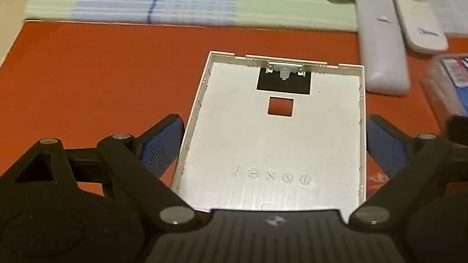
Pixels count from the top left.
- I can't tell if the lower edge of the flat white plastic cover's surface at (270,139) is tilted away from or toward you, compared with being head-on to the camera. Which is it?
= toward
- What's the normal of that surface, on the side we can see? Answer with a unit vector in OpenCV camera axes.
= (-0.11, -0.45, -0.89)
